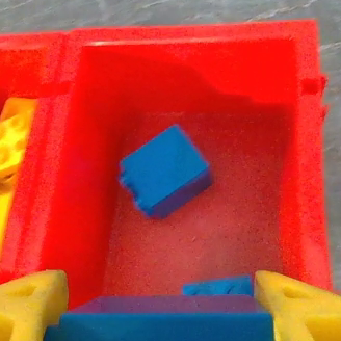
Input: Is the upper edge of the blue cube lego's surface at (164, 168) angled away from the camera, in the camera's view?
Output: yes
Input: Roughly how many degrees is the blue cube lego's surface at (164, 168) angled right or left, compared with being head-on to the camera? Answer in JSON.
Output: {"direction": "left", "degrees": 10}
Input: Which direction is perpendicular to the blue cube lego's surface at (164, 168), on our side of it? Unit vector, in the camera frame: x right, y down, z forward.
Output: (-0.16, -0.29, -0.94)
